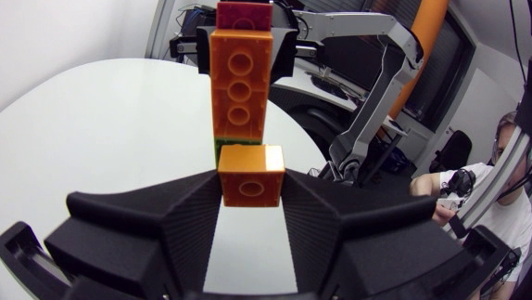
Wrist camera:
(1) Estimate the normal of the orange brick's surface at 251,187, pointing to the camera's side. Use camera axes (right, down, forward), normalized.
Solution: [0.05, 0.61, -0.79]
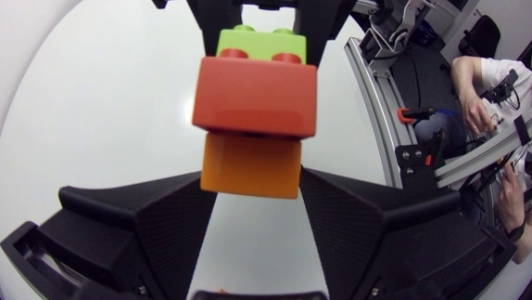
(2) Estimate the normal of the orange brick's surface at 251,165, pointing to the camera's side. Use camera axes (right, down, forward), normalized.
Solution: [0.02, 0.05, -1.00]
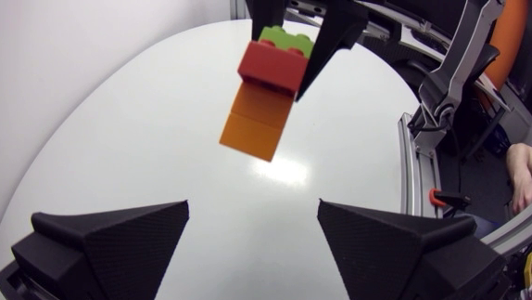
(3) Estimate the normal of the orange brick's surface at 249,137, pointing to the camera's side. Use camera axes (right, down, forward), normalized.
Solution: [-0.09, 0.09, -0.99]
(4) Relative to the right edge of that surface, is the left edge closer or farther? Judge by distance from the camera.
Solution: Farther
